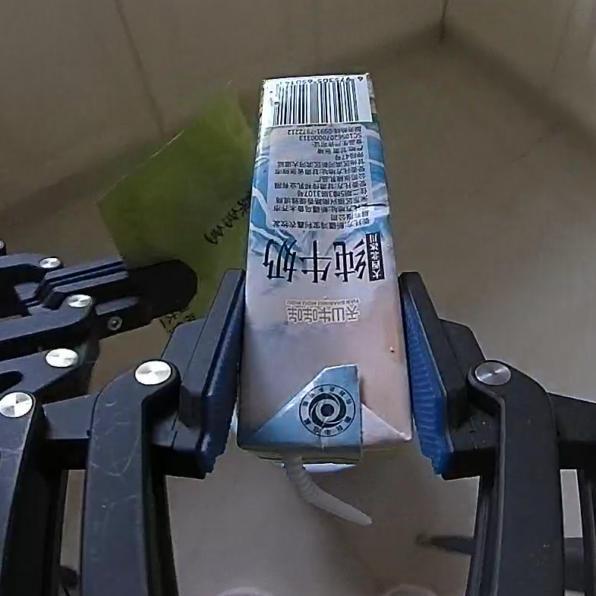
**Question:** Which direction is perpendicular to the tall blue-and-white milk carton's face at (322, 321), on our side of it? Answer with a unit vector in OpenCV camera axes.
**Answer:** (-0.11, -0.39, -0.92)

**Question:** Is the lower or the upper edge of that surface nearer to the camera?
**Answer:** The lower edge.

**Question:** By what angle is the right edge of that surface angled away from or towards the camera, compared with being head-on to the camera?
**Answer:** Towards the camera by 4°.

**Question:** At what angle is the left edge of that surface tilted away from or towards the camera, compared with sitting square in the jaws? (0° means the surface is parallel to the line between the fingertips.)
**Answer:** Away from the camera by 5°.

